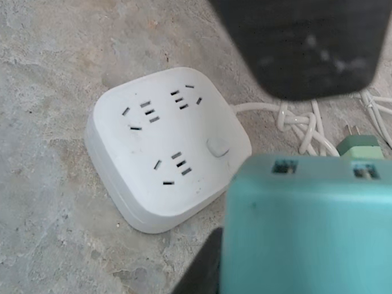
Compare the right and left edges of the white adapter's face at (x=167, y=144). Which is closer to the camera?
left

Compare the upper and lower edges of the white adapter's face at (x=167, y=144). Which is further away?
upper

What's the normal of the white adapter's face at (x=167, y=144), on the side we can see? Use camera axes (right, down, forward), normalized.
x=0.34, y=-0.47, z=-0.82

